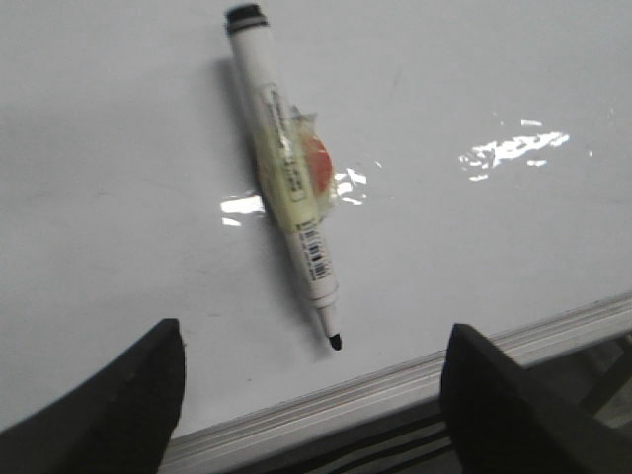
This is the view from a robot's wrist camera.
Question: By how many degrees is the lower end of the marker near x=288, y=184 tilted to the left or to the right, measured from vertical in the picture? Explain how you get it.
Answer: Ends: lower x=336, y=350; upper x=236, y=7
Result: to the right by 16°

